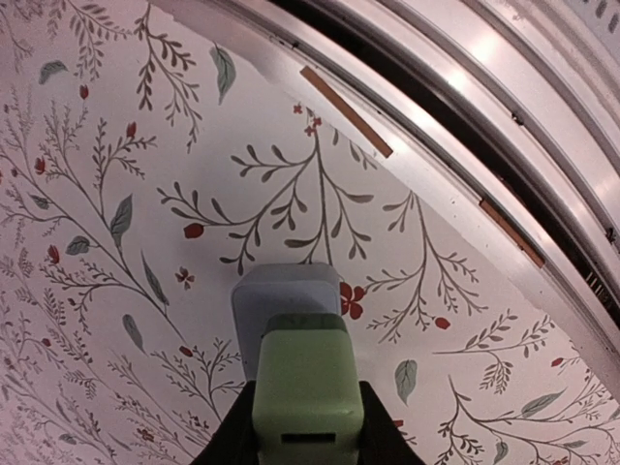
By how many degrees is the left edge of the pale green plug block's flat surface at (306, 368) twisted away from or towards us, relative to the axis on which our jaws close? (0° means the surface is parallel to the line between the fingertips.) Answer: Away by 3 degrees.
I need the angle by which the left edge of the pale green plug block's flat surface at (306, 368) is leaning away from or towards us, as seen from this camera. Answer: Away by 5 degrees.
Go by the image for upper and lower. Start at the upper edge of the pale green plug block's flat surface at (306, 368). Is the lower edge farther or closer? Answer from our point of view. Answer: Closer.
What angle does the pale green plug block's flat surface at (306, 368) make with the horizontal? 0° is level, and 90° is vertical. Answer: 84 degrees.
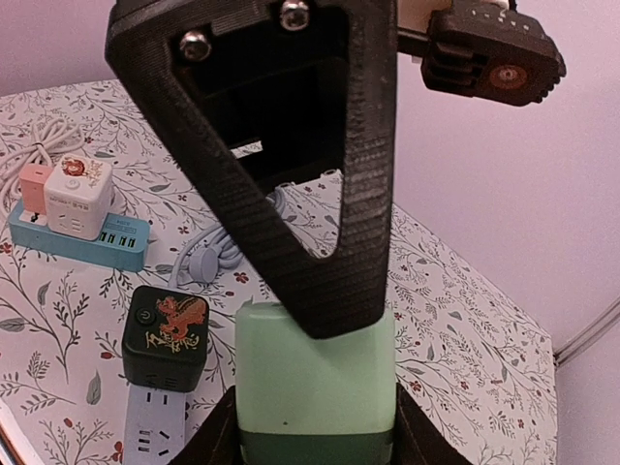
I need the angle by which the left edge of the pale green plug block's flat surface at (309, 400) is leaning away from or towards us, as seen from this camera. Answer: Away by 3 degrees.
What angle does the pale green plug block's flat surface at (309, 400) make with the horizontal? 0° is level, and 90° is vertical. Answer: 51 degrees.
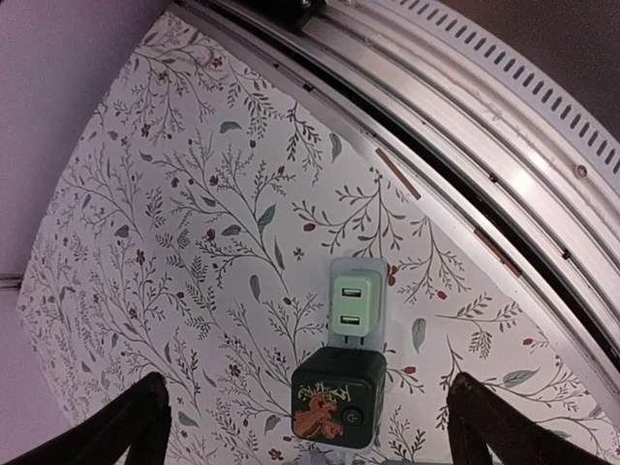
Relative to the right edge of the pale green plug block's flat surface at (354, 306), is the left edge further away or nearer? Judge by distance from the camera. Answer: Further away.
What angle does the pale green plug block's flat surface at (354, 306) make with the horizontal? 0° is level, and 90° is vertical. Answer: 3 degrees.
